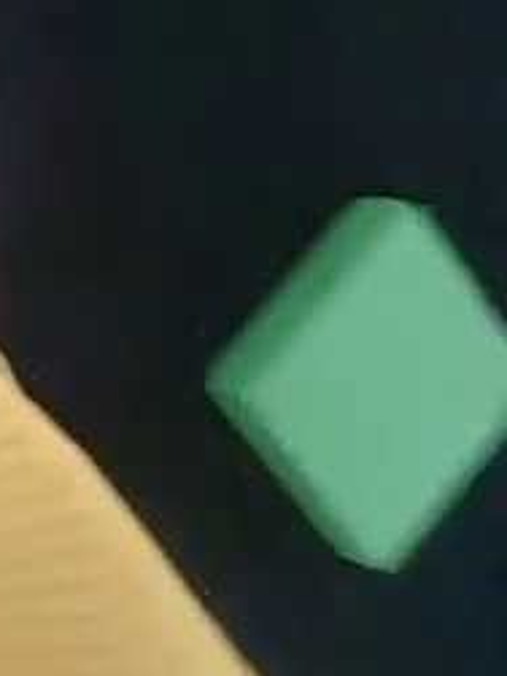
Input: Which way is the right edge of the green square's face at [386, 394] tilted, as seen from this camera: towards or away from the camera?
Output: away
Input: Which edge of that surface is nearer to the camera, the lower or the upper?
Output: the upper edge
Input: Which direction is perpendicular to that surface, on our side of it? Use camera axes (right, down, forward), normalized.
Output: [0.63, 0.19, -0.75]
